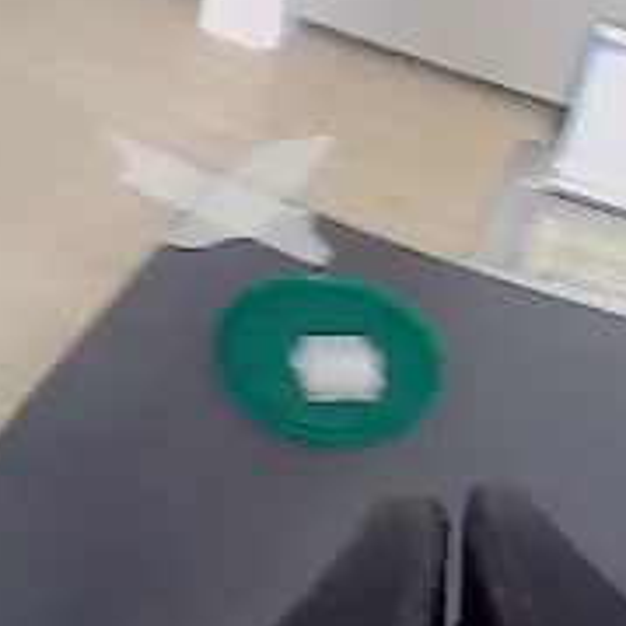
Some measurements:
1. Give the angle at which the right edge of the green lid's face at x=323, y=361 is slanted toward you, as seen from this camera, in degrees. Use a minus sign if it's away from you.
-7
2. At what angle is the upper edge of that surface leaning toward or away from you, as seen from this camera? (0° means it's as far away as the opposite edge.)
41° away
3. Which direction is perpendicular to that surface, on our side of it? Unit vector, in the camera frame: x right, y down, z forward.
x=0.09, y=-0.69, z=-0.72
